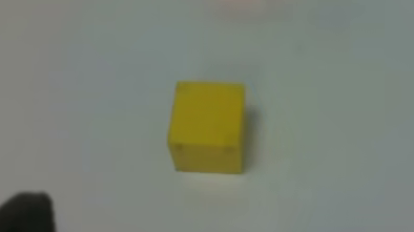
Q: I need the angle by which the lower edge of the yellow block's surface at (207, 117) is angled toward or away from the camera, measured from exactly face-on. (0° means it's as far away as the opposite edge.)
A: Toward by 27°
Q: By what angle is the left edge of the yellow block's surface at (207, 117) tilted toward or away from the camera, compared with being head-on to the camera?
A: Away by 4°
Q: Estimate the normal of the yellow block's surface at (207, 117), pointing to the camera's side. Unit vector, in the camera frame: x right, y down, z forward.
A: [-0.06, -0.45, -0.89]
